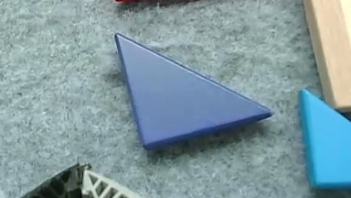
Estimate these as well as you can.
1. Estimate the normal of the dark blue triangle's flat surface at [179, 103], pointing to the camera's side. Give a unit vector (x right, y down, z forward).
(-0.03, -0.29, -0.96)
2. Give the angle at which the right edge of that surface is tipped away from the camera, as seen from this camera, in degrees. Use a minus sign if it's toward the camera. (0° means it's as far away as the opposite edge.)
-1
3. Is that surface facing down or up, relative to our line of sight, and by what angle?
16° up
